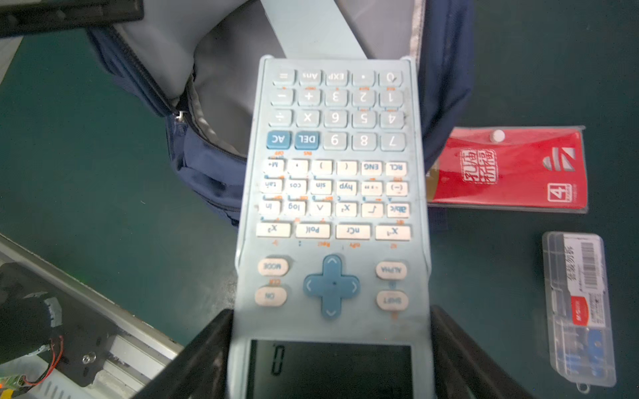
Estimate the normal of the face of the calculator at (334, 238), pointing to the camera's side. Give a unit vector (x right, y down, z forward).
[0.01, -0.23, -0.97]
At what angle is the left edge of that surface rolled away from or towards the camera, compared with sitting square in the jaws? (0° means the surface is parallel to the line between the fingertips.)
Towards by 1°.
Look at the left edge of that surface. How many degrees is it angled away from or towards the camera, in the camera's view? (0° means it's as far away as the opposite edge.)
Towards by 4°.
